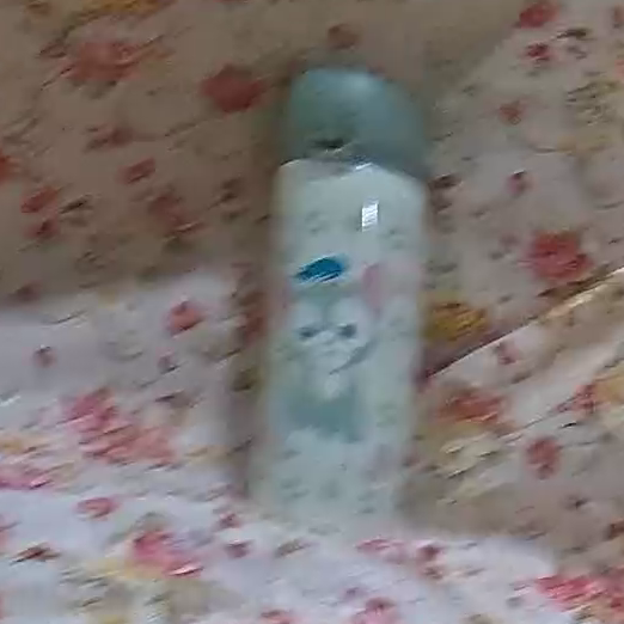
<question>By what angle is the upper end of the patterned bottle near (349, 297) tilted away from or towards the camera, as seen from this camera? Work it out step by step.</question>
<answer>Ends: upper (354, 69); lower (321, 527)
Axis, lower to upper (right, down, forward): x=0.14, y=-0.99, z=0.08
Result: Away by 7 degrees</answer>
